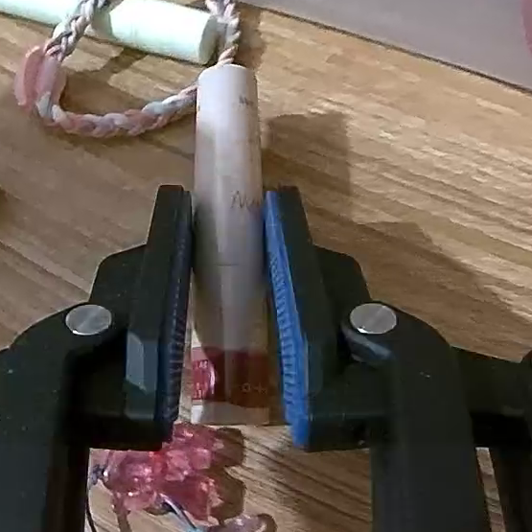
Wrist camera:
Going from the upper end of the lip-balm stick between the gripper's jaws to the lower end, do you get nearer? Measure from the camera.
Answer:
Yes
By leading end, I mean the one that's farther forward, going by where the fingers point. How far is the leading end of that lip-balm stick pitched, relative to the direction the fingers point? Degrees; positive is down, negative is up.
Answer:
-38
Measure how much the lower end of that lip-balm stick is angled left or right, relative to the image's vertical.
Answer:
Right by 1 degree
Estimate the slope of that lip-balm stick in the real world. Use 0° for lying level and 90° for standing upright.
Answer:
3 degrees
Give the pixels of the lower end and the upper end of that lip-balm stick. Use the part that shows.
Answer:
(231, 423) and (225, 64)
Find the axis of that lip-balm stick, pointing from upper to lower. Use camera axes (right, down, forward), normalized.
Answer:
[0.04, 0.96, -0.29]
